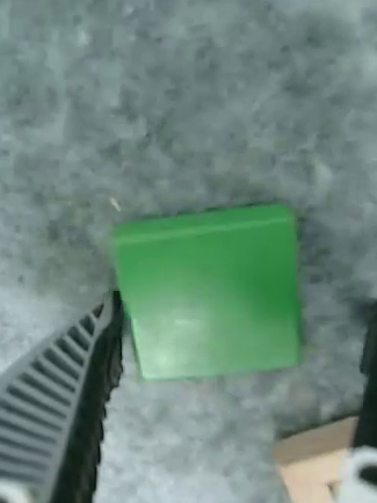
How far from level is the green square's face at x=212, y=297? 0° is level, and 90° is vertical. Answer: 1 degree.
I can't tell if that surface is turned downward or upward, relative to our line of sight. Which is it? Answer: Down.
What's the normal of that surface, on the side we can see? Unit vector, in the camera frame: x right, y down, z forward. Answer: [0.00, 0.39, -0.92]
